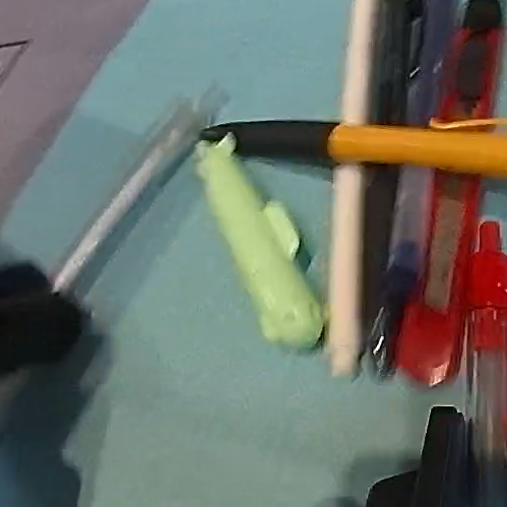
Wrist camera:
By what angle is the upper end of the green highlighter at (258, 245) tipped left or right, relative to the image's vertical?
Left by 26 degrees.
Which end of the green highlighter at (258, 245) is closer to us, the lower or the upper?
The lower end.
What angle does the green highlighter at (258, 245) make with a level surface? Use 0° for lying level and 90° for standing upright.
0 degrees.
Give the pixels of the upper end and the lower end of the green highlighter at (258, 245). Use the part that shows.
(207, 138) and (313, 351)
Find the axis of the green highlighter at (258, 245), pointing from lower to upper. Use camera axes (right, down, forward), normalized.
x=-0.36, y=-0.72, z=0.59
